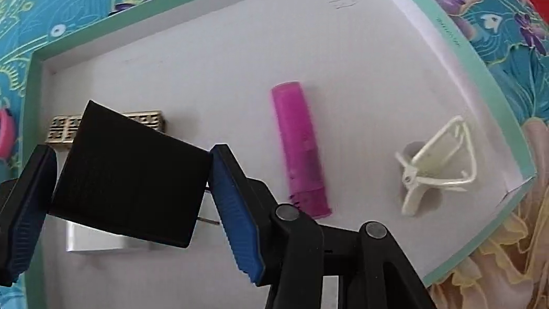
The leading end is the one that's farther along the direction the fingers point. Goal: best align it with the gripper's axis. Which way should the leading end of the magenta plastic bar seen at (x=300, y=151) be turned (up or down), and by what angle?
Turn it 37° down
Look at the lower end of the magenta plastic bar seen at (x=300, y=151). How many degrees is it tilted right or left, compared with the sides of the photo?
12° right
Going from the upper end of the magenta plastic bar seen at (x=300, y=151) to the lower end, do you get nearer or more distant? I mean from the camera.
Nearer
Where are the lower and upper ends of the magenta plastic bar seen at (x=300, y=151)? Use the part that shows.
(x=312, y=220) and (x=283, y=83)
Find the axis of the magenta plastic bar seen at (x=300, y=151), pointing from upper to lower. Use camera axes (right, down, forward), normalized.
x=0.19, y=0.92, z=-0.35
